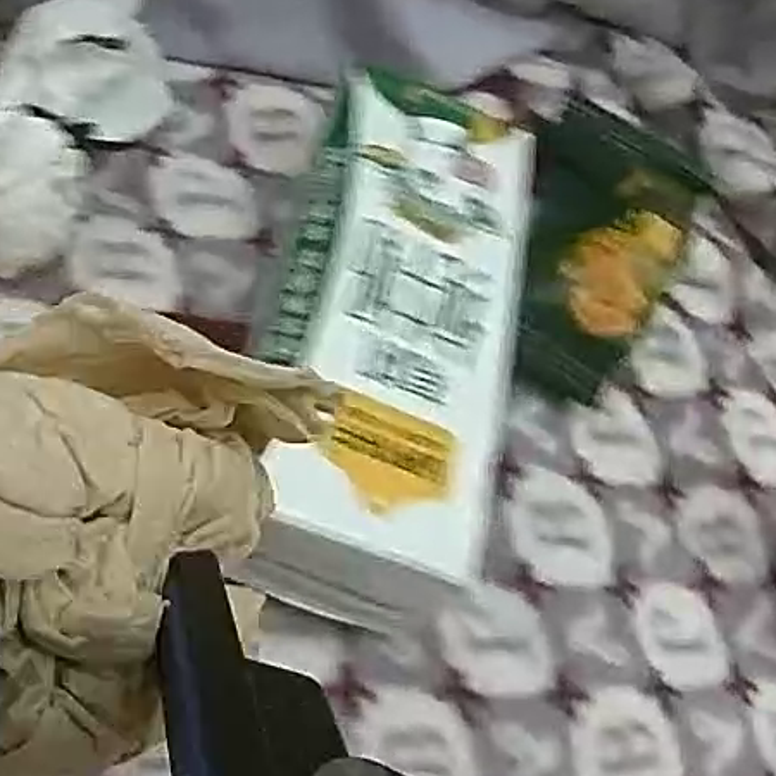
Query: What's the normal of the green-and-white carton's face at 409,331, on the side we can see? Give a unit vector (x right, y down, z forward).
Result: (0.44, -0.44, -0.78)
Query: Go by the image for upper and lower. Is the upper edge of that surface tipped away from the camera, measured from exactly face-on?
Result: Yes
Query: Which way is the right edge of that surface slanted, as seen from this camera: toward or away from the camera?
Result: Away
